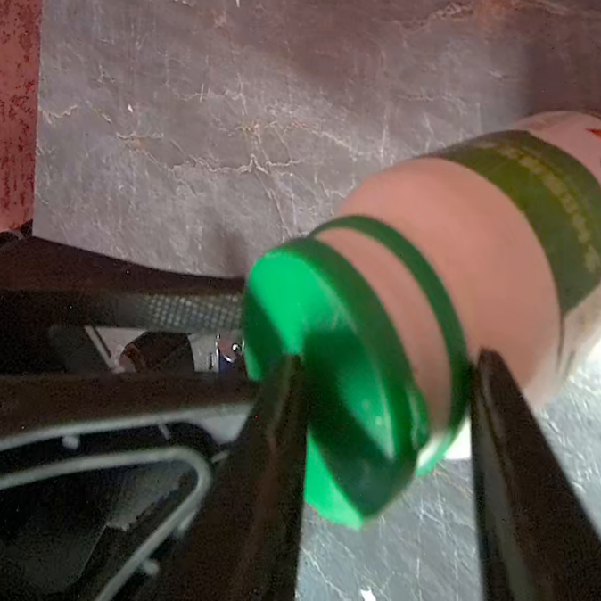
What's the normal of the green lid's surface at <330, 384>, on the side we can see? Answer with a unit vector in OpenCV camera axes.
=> x=-0.77, y=0.29, z=-0.57
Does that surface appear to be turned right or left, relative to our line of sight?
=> left
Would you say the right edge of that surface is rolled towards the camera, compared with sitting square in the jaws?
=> yes
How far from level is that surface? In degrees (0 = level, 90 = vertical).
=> 2 deg
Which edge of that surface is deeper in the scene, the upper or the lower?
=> lower
